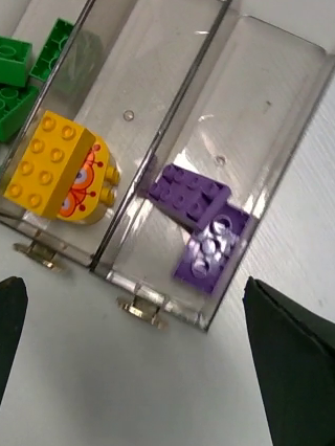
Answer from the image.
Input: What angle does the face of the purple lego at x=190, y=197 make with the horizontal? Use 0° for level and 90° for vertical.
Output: 12 degrees
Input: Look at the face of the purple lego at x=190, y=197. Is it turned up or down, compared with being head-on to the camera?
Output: up
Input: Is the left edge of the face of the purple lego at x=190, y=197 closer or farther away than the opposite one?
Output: farther away
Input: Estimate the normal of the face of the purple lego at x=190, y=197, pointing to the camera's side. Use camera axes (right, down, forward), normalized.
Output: (-0.19, -0.23, -0.95)
